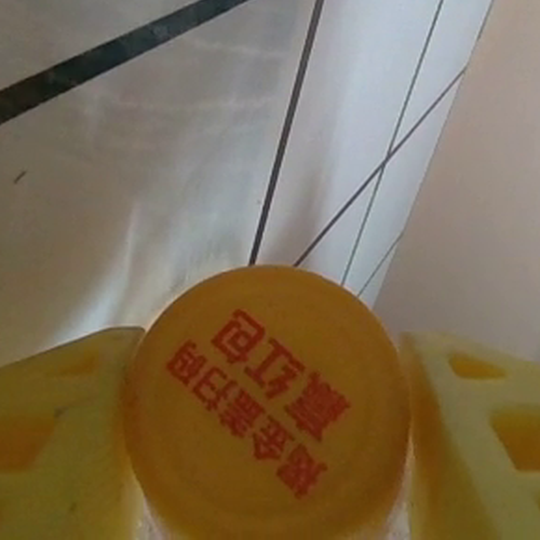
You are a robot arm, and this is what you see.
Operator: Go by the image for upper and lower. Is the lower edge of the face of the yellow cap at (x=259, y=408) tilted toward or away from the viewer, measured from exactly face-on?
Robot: Toward.
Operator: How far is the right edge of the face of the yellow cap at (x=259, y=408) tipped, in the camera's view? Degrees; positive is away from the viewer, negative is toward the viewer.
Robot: 1
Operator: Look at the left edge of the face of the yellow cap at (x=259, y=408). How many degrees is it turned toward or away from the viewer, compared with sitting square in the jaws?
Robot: 1° toward.
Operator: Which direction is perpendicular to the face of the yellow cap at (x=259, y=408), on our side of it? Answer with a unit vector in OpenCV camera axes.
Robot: [0.03, -0.38, -0.92]
